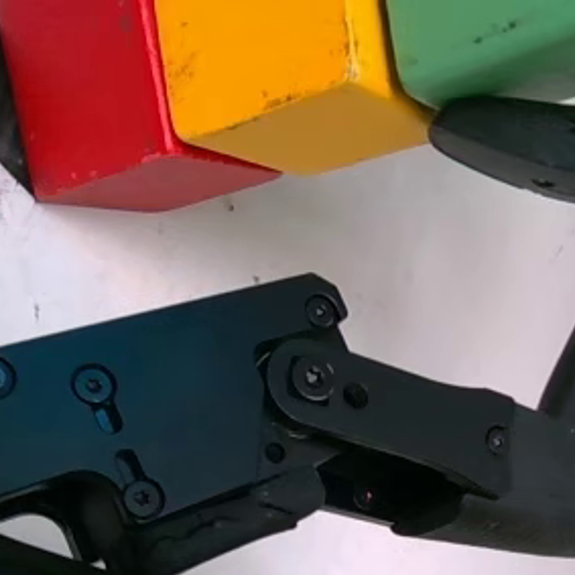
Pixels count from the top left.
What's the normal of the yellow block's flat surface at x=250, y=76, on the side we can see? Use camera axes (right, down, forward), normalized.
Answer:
x=-0.55, y=0.00, z=-0.83
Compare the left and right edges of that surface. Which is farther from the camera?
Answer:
Left.
